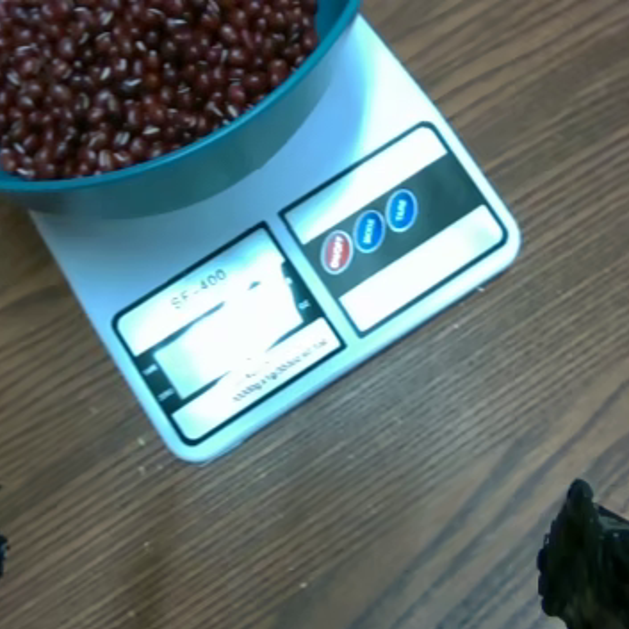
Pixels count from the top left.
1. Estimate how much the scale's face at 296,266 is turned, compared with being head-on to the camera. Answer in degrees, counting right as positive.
0
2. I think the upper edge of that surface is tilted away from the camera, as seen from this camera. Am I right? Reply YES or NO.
YES
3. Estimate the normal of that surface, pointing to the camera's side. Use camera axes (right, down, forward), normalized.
[0.03, -0.14, -0.99]
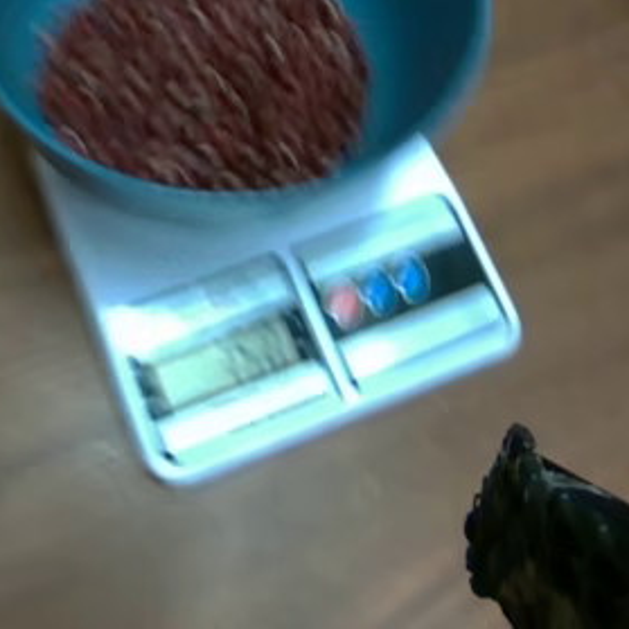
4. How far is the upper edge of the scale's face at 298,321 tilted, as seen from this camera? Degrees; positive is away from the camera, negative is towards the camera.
10
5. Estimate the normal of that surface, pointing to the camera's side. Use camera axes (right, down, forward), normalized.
[0.28, -0.18, -0.94]
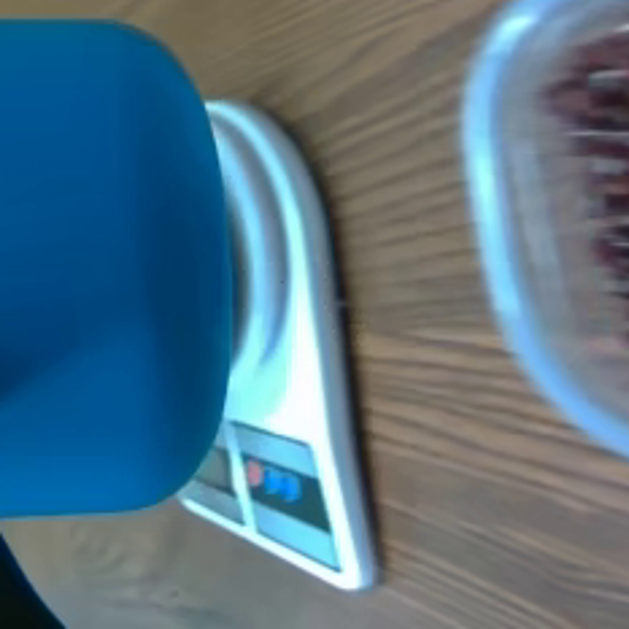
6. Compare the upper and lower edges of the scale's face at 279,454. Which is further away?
the lower edge
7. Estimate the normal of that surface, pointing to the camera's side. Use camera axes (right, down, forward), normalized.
[-0.79, 0.21, -0.58]
